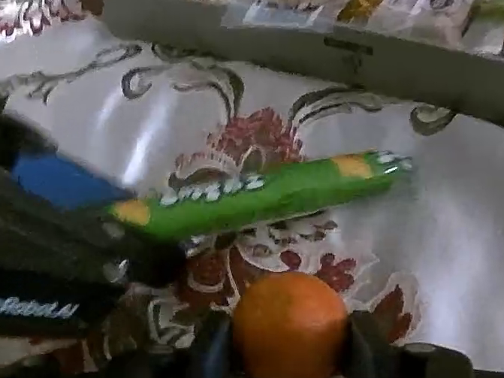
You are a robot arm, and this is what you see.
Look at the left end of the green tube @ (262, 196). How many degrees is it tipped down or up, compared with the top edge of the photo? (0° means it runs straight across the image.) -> 12 deg down
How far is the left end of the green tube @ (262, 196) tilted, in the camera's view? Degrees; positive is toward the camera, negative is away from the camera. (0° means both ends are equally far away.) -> 17
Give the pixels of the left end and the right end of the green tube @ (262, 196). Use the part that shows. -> (114, 229) and (411, 164)
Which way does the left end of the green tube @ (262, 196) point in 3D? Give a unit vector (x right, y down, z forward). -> [-0.94, 0.20, -0.26]
